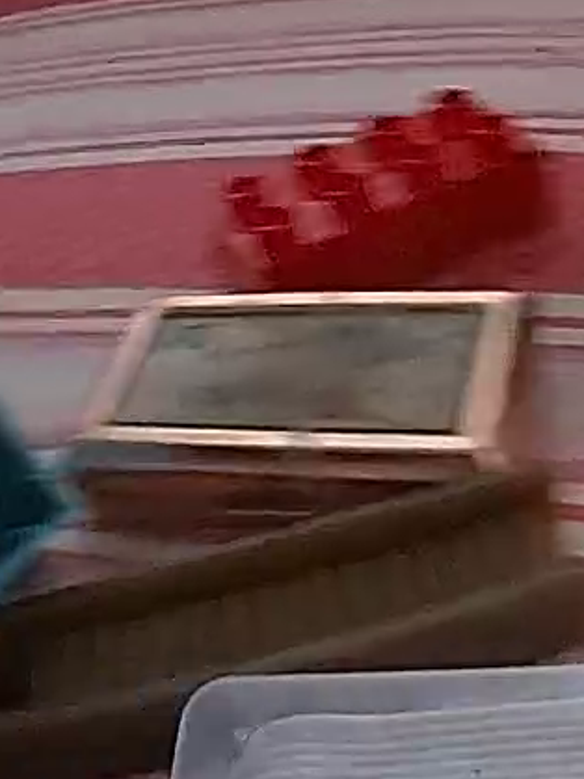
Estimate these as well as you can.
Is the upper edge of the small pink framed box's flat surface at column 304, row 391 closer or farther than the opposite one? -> farther
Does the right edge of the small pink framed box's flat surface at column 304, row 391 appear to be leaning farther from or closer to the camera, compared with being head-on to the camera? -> closer
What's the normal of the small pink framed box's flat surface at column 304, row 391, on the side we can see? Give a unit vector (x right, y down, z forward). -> (-0.25, -0.71, -0.66)
